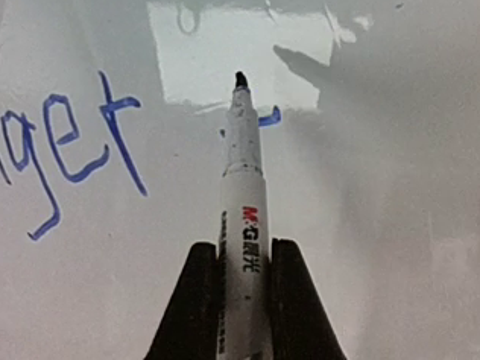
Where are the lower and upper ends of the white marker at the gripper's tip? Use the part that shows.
x=243, y=359 and x=243, y=72
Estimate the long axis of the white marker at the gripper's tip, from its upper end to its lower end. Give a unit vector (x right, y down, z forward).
(0.00, 0.67, -0.74)
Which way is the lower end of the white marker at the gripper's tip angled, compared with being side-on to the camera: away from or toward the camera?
toward
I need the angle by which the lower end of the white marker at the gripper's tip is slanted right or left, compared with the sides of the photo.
0°
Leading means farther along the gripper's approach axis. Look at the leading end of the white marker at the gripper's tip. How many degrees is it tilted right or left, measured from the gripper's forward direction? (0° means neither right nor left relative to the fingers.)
0°
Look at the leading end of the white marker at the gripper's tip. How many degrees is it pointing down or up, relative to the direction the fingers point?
down by 5°
